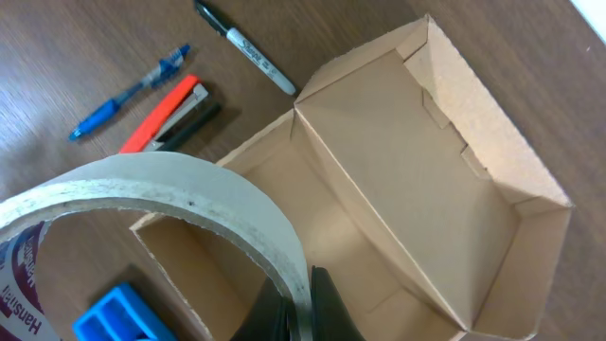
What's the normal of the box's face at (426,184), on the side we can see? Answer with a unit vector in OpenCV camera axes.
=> [0.38, -0.29, -0.88]
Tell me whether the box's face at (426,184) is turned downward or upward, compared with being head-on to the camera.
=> up
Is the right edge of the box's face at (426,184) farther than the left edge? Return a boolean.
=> true
